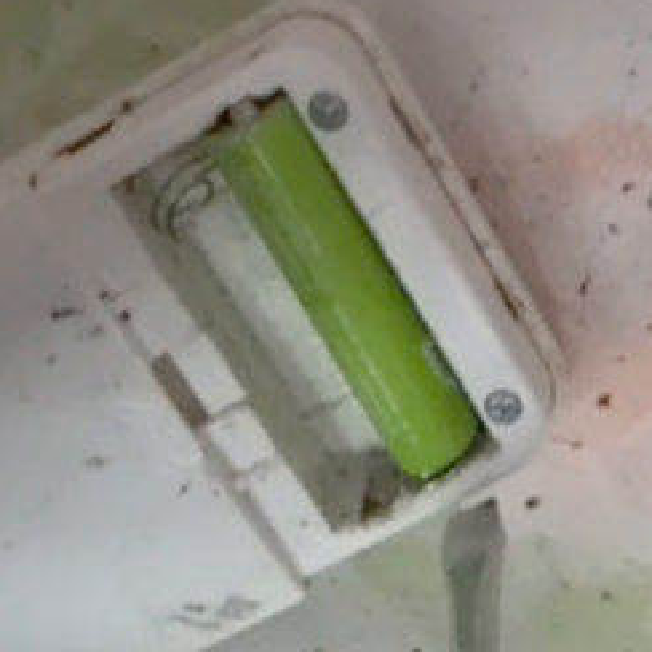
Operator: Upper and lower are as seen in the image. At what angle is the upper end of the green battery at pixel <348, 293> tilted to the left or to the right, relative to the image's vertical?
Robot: left by 30°
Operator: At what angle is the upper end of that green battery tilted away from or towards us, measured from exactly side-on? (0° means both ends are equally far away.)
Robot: towards by 9°
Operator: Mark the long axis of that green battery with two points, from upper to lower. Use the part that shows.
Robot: <245, 118> and <450, 468>
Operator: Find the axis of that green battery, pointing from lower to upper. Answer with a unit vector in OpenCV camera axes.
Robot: [-0.53, -0.83, -0.17]
